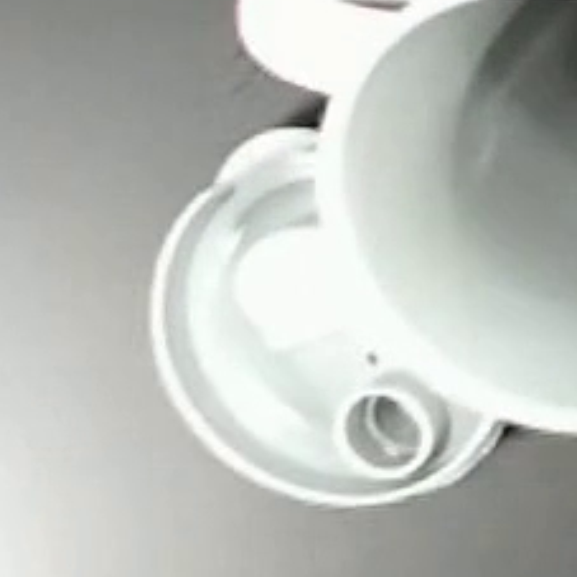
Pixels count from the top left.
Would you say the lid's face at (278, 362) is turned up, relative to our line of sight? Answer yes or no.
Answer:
No.
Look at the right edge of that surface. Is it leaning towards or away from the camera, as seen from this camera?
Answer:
Towards the camera.
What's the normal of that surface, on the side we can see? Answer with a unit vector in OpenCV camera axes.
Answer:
(-0.47, 0.30, -0.83)
